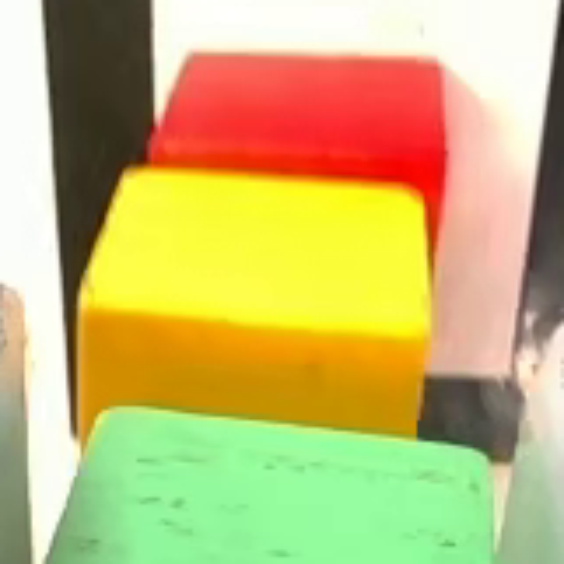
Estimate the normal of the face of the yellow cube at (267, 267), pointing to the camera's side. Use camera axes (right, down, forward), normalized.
[0.07, -0.86, -0.50]
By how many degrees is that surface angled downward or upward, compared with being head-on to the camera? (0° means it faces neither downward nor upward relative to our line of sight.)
60 degrees up
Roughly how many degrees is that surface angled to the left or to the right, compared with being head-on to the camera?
8 degrees right
